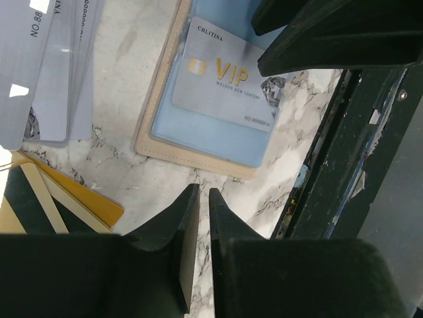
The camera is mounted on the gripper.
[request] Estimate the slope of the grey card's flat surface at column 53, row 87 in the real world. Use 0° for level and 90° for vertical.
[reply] 1 degree
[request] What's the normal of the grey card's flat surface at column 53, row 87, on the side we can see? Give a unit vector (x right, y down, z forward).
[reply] [0.49, 0.28, -0.83]
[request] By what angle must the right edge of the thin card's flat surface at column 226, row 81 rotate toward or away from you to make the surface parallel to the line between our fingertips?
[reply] Turn it toward me by 28 degrees
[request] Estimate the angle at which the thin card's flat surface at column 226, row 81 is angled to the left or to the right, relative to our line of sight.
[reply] To the right by 31 degrees
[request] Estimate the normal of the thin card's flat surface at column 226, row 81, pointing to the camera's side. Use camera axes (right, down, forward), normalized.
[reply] [0.46, 0.29, -0.84]
